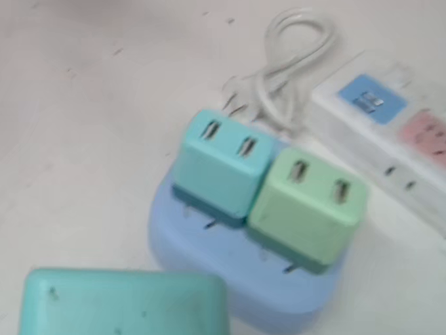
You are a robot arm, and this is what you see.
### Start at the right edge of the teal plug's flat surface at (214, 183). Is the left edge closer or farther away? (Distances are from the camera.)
farther away

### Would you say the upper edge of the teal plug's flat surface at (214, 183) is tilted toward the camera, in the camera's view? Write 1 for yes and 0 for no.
1

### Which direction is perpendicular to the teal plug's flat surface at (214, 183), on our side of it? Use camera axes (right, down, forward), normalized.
[-0.37, 0.65, -0.67]

